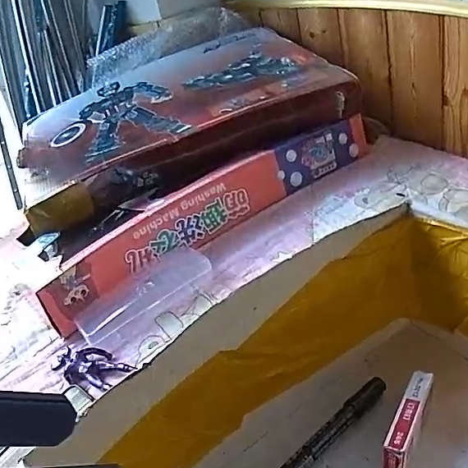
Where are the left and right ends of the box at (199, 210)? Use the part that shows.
(42, 309) and (368, 132)
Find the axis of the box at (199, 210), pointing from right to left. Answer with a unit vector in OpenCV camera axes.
[-0.80, 0.46, -0.39]
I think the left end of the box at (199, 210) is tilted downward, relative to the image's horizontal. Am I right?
yes
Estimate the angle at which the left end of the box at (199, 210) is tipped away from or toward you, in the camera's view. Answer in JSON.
{"direction": "toward", "degrees": 24}
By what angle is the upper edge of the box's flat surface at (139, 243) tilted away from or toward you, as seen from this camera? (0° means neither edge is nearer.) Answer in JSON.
{"direction": "toward", "degrees": 5}
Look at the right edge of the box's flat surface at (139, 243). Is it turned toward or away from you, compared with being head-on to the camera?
away
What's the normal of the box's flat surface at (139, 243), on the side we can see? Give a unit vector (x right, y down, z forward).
[0.45, 0.09, -0.89]
